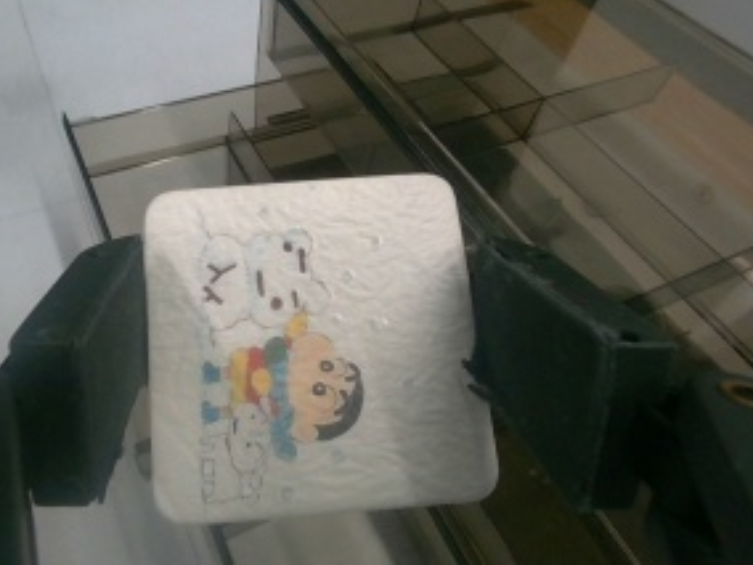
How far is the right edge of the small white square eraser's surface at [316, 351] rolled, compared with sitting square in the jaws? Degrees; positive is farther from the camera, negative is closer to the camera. 0
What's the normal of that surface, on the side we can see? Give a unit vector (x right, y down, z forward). (0.21, -0.14, -0.97)
